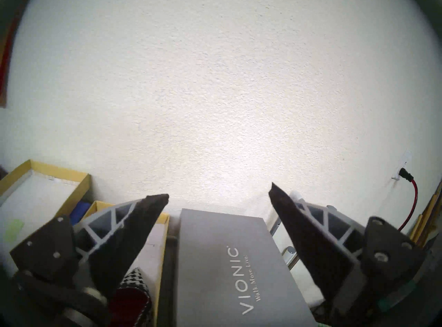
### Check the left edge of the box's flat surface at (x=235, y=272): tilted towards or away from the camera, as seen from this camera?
towards

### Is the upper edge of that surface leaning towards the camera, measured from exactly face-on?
no

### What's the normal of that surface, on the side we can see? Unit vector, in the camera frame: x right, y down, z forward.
[0.27, -0.89, -0.37]

